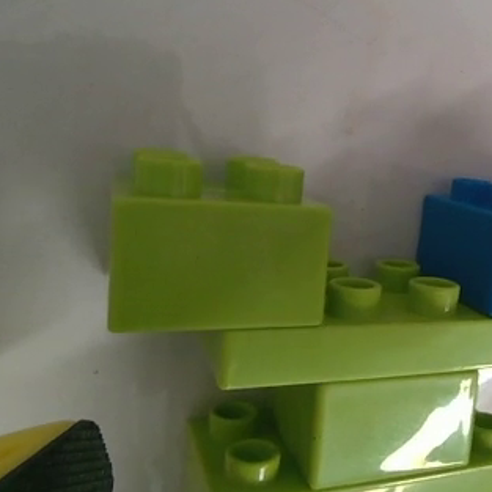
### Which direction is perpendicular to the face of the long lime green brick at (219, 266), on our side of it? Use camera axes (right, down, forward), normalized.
(0.19, 0.20, -0.96)

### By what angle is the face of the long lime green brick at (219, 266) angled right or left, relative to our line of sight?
right by 9 degrees

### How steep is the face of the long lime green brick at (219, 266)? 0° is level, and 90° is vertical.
2 degrees

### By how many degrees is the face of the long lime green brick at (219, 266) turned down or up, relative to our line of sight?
down by 14 degrees

